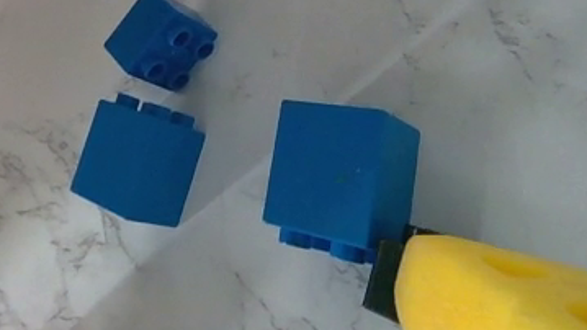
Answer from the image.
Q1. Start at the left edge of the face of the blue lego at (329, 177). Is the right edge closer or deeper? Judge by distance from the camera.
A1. closer

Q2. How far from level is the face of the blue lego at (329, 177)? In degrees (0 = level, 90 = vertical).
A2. 1 degree

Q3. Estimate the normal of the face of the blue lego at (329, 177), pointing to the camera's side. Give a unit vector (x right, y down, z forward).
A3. [-0.42, -0.15, -0.90]

